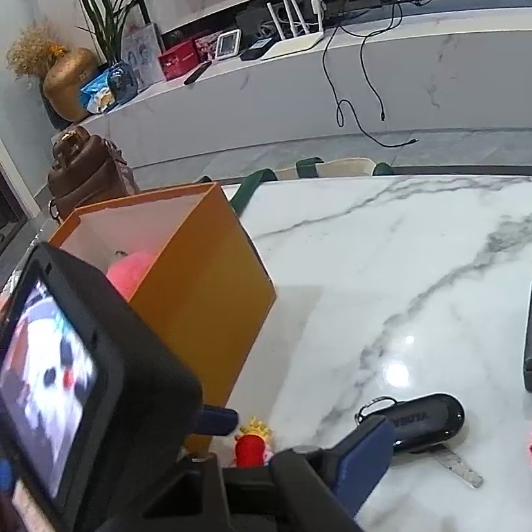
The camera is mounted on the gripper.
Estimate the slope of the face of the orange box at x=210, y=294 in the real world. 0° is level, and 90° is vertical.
90°.
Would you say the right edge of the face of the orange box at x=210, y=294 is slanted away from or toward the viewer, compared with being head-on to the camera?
Away.
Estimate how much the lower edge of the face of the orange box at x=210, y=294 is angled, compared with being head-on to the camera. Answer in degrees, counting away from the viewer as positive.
1
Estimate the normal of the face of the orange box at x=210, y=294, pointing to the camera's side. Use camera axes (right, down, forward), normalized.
(0.80, -0.01, -0.60)
